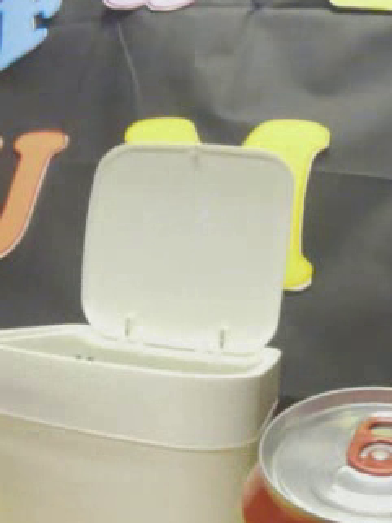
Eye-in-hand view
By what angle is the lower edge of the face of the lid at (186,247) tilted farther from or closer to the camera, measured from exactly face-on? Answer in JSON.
{"direction": "farther", "degrees": 1}

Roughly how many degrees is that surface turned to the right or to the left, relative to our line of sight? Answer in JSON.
{"direction": "left", "degrees": 18}

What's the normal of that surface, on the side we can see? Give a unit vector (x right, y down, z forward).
x=-0.29, y=0.04, z=-0.96

